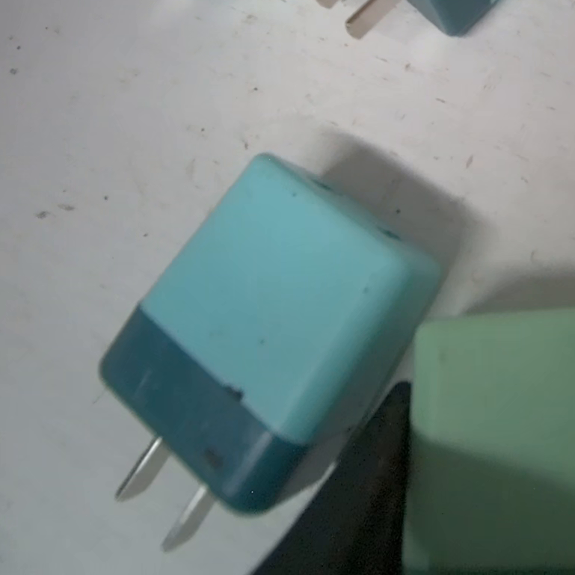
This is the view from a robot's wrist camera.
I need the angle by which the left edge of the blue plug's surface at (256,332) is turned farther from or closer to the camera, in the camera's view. 33 deg farther
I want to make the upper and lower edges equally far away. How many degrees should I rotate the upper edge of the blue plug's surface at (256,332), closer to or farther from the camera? Turn it 3 deg closer to the camera
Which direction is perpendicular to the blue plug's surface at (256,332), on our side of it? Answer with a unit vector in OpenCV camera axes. x=-0.51, y=-0.11, z=-0.86
